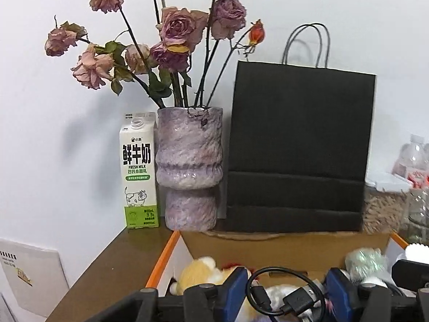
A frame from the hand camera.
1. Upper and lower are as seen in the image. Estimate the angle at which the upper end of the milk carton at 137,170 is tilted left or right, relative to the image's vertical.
3° left.
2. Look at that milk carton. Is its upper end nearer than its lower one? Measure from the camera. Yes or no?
Yes.
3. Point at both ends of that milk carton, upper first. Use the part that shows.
137,112 and 142,228
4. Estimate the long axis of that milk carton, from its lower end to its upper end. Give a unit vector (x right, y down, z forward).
(0.01, -0.99, -0.15)
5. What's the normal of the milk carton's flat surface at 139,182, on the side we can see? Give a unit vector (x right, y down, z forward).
(0.09, 0.16, -0.98)
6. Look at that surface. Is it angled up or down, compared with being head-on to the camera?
Down.
